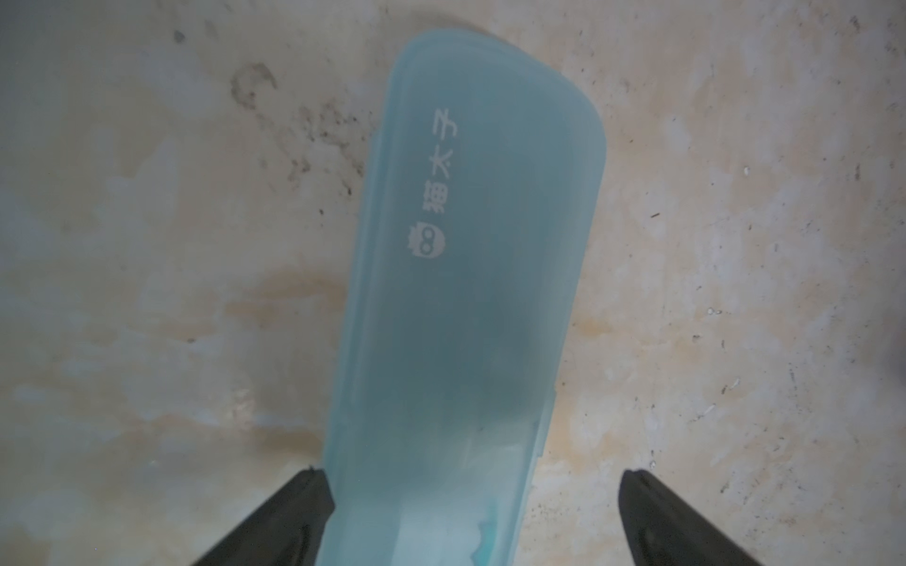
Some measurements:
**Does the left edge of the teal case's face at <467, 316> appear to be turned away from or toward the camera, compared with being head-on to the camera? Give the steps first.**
Normal (right, down, forward): x=0.33, y=0.12, z=-0.93
Result: toward the camera

